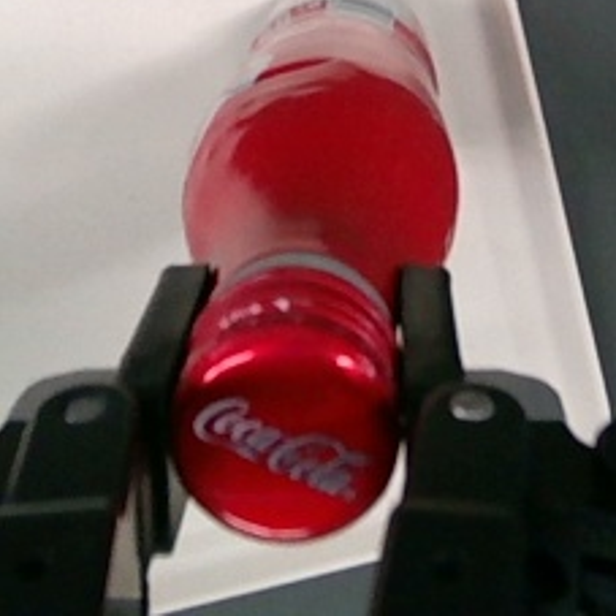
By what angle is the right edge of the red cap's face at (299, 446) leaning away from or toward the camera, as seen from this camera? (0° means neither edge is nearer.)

Toward by 2 deg

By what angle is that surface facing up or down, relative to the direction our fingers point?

Down by 3 deg

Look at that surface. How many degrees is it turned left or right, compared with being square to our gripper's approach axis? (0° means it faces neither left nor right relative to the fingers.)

Right by 1 deg

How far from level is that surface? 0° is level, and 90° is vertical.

2 deg

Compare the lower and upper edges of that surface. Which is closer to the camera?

Upper

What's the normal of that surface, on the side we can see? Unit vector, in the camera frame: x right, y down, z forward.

(-0.03, 0.47, -0.88)

